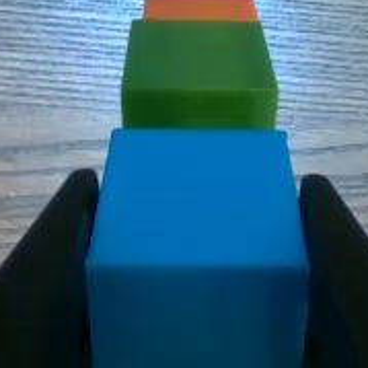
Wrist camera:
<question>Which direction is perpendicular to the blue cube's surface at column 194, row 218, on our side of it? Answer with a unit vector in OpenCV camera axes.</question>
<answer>[0.00, -0.71, -0.70]</answer>
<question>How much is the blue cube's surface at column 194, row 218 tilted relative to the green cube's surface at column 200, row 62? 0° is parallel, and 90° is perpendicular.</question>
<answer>4 deg</answer>
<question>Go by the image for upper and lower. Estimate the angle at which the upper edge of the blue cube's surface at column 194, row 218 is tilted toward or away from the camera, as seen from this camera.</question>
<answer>43 deg away from the camera</answer>
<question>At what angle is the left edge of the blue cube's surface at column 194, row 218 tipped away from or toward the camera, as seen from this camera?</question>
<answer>1 deg toward the camera</answer>
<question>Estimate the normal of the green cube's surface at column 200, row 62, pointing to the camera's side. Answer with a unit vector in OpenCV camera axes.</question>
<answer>[0.01, -0.76, -0.65]</answer>
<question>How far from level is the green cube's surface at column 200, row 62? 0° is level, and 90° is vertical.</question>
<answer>86 deg</answer>
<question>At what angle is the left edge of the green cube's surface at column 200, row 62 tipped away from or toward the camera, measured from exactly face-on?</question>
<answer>2 deg toward the camera</answer>
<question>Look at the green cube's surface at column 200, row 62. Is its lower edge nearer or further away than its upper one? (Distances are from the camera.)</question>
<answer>Nearer</answer>
